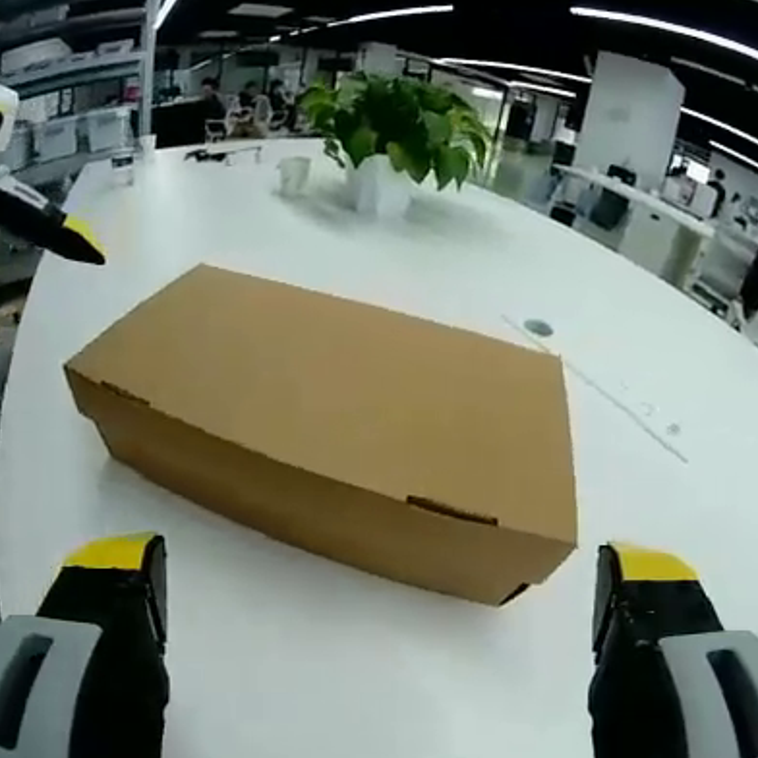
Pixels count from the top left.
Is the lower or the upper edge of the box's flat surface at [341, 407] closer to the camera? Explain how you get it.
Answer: Normal (right, down, forward): x=0.13, y=-0.77, z=-0.63
Result: The lower edge
